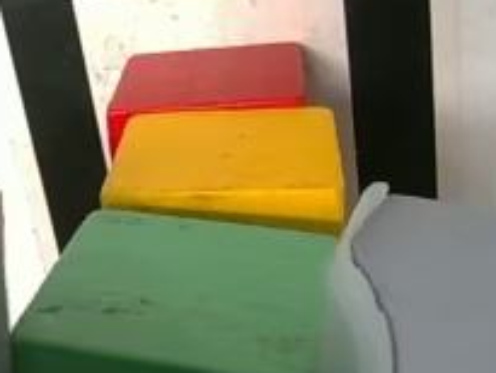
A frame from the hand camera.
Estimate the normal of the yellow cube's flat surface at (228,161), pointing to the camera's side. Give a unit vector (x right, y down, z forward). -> x=-0.04, y=-0.90, z=-0.44
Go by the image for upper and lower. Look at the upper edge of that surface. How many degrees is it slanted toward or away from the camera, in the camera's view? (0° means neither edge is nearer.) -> away by 65 degrees
